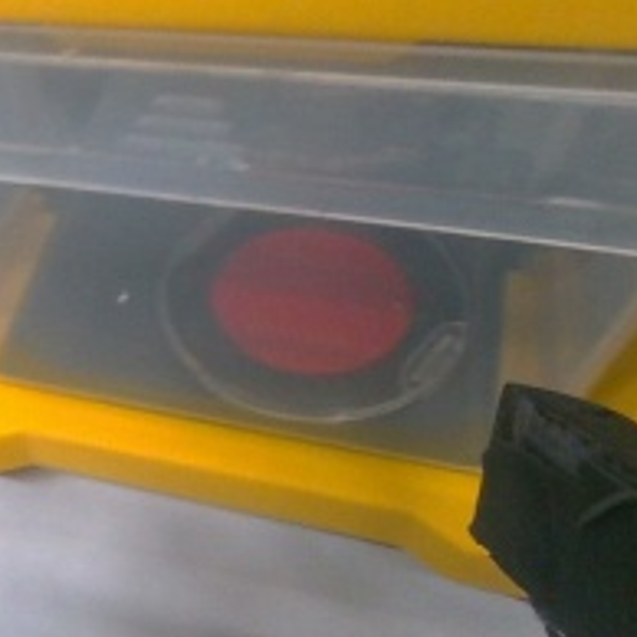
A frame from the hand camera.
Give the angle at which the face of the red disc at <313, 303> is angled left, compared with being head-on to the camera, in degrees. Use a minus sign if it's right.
9

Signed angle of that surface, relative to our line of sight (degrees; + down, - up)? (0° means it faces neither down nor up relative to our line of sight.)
48

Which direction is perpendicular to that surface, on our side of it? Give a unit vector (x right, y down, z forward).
x=-0.11, y=0.75, z=-0.65

